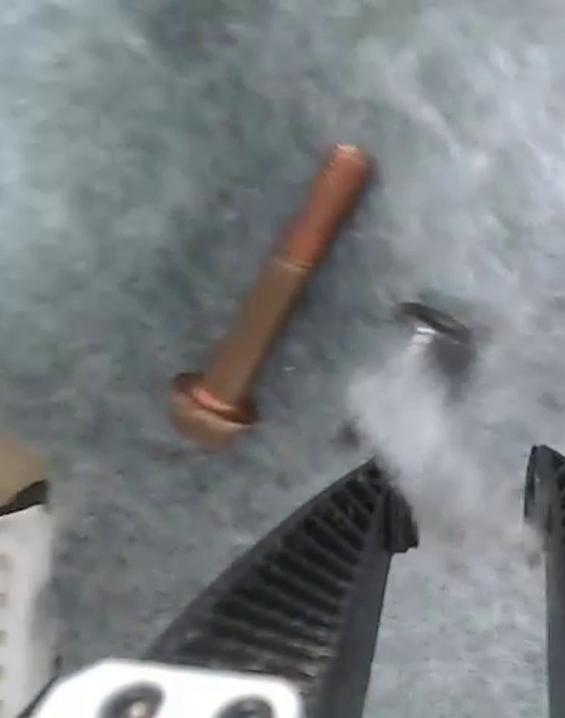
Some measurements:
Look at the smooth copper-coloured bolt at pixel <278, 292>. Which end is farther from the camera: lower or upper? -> the lower end
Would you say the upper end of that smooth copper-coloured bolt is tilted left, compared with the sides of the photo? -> no
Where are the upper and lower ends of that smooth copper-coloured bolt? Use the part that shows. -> <357, 147> and <195, 441>
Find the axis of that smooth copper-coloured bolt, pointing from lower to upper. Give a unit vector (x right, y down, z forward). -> (0.45, -0.84, -0.32)
